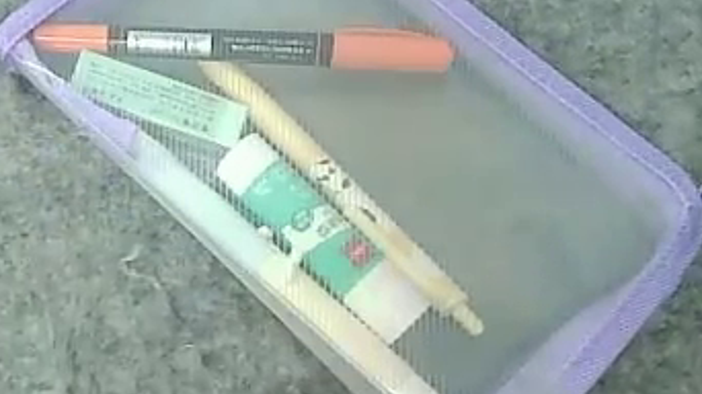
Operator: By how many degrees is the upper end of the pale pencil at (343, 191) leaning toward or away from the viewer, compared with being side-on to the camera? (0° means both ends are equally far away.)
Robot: 8 degrees away.
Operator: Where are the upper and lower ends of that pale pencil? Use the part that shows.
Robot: (208, 53) and (481, 331)
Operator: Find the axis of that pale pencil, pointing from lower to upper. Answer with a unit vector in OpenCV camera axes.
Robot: (-0.69, -0.71, 0.12)
